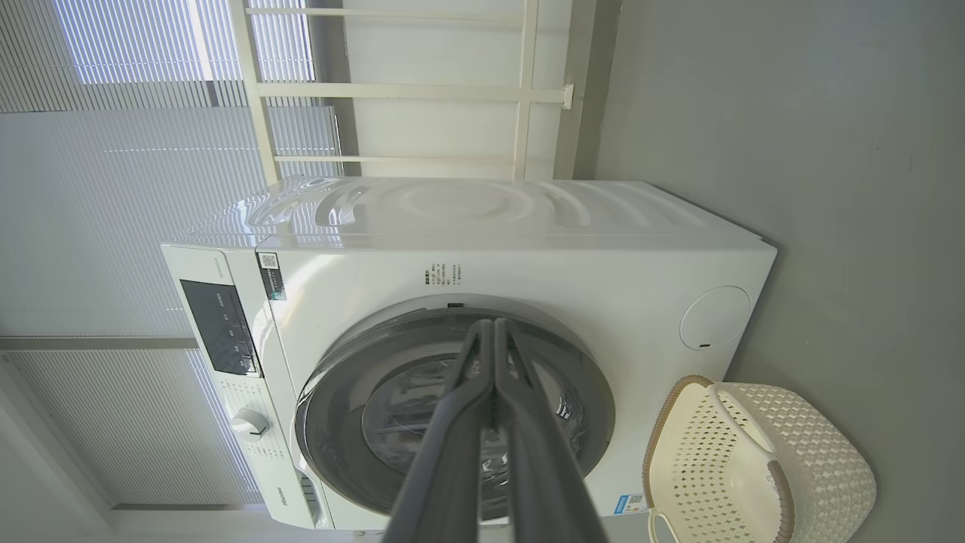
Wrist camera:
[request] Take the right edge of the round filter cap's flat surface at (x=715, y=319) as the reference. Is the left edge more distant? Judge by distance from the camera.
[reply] No.
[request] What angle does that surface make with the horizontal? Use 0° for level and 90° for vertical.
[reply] 89 degrees.
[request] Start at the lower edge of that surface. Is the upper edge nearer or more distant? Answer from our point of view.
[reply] Nearer.
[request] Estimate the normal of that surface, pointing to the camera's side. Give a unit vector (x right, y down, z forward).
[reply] x=0.10, y=0.50, z=-0.86
